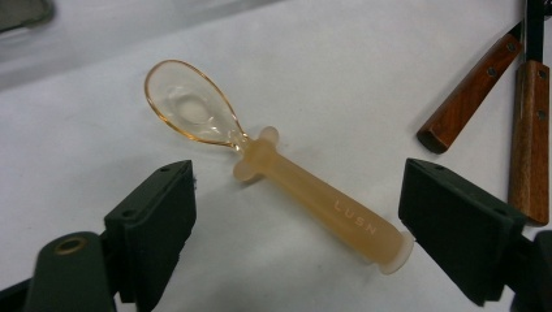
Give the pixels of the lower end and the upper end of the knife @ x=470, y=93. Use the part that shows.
x=426, y=147 and x=526, y=24
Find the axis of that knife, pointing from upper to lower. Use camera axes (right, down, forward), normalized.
[-0.69, 0.66, -0.31]
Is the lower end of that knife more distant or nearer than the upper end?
Nearer.
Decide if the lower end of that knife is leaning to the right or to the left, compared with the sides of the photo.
Left.
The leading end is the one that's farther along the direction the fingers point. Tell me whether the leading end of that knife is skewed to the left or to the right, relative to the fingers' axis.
Right.
